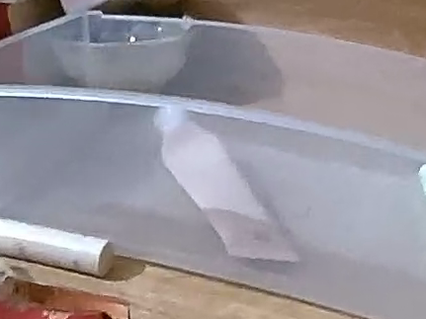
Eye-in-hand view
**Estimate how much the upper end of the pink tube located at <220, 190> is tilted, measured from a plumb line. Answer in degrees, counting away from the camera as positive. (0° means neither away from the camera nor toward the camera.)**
7

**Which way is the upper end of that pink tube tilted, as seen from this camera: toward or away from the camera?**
Toward the camera.

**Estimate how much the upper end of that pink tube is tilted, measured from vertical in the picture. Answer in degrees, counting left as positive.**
35

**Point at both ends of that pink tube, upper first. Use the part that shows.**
<160, 108> and <276, 274>

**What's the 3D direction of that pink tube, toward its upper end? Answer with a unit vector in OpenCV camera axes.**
(-0.55, -0.81, -0.21)

